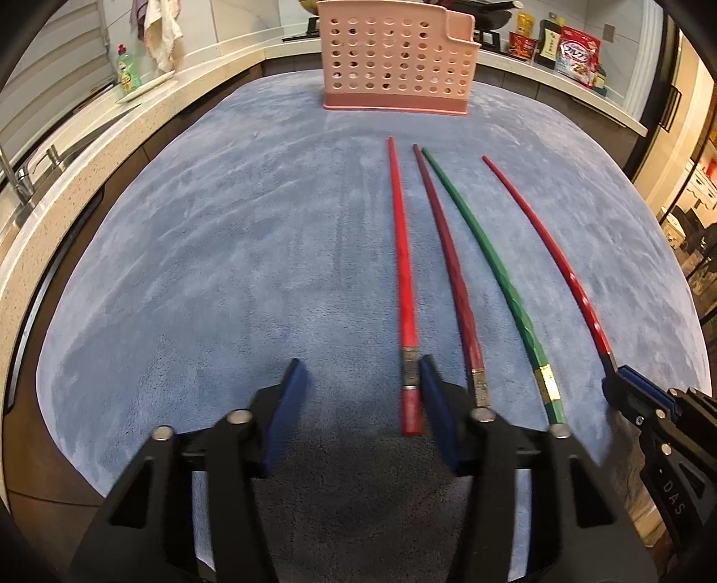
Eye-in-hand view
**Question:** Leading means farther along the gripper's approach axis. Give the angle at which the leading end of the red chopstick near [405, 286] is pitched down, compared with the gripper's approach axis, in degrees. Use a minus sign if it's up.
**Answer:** -43

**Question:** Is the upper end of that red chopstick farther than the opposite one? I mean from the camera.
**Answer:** Yep

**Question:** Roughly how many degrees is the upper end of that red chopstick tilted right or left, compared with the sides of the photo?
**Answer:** 4 degrees left

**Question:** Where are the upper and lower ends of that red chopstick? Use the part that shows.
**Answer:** [390, 137] and [411, 435]

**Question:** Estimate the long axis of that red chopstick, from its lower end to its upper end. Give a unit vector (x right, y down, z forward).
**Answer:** (0.03, -0.85, 0.52)

